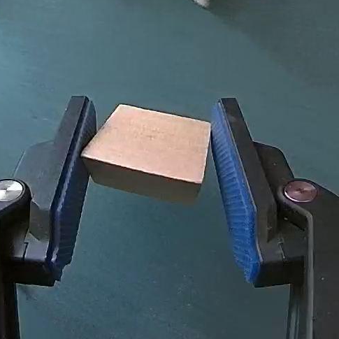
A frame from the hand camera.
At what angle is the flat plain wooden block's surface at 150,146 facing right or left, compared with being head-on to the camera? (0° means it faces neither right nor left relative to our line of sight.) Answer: 9° right
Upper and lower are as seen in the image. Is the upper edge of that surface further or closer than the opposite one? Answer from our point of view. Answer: Further
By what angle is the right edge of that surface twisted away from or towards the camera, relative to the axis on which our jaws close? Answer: 6° away
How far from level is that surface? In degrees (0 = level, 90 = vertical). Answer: 26°
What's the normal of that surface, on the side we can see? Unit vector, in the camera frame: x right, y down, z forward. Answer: [0.13, -0.69, -0.71]
